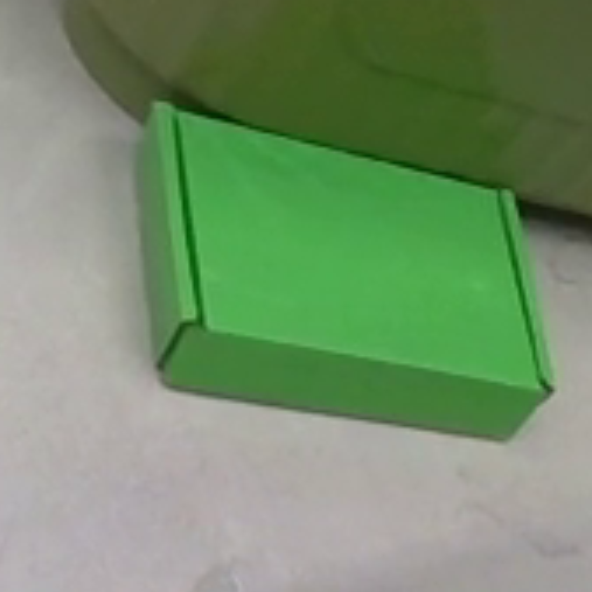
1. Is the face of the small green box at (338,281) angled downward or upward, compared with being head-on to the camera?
Up
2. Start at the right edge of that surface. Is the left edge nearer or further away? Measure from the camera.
Nearer
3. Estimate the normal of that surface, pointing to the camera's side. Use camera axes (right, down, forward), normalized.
(0.44, -0.58, -0.69)
